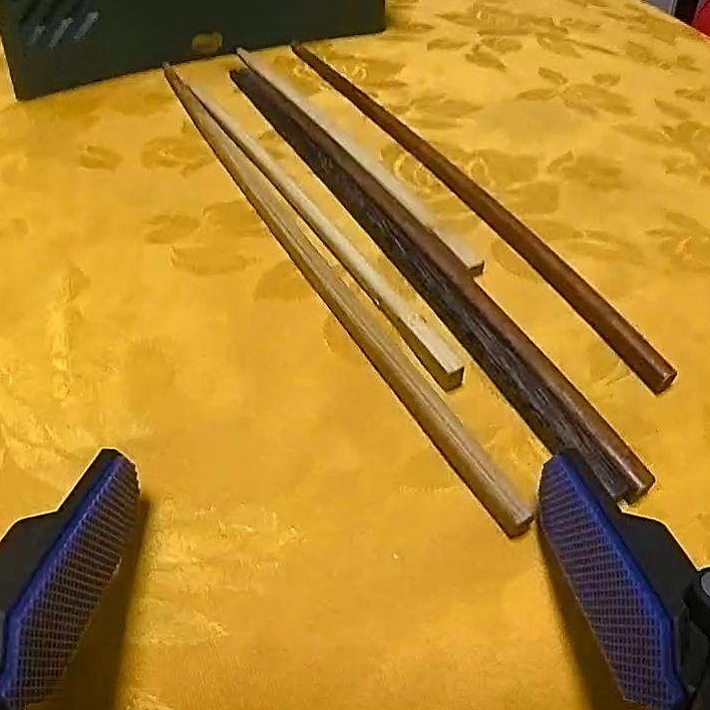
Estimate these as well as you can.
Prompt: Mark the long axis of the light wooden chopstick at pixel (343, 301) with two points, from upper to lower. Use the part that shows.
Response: (162, 70) and (522, 533)

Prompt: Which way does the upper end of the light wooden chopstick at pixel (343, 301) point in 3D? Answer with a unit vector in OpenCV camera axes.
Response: [-0.48, -0.66, 0.58]

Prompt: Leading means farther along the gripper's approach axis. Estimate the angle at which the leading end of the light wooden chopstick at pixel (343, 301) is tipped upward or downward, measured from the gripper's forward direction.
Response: Upward by 27°

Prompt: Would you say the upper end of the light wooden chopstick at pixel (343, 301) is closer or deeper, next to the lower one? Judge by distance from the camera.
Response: Deeper

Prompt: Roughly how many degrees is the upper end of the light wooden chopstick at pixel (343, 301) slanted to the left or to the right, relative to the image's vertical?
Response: To the left by 38°

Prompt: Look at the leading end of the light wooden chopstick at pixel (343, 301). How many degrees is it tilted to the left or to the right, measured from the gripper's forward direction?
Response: To the left by 30°

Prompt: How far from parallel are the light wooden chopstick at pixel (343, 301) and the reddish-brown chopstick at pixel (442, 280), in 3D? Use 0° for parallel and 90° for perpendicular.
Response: 2°

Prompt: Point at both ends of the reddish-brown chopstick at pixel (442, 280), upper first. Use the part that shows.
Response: (237, 69) and (635, 500)

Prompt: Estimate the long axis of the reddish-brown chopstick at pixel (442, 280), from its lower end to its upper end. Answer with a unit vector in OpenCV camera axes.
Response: [-0.45, -0.66, 0.59]

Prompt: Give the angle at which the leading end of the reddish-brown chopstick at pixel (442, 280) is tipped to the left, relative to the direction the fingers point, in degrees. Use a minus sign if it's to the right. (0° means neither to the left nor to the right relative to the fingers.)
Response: 28

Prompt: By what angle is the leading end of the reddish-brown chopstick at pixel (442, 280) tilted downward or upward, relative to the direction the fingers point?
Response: Upward by 27°

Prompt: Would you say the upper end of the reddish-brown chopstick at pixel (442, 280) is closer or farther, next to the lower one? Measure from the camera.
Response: Farther

